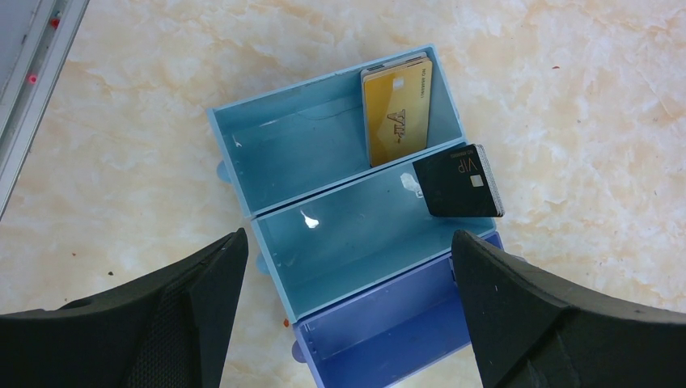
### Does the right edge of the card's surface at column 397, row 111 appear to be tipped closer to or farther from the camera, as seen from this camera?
Farther from the camera.

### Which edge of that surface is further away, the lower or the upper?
The lower edge.

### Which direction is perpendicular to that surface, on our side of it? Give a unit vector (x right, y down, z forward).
(0.35, 0.68, -0.64)

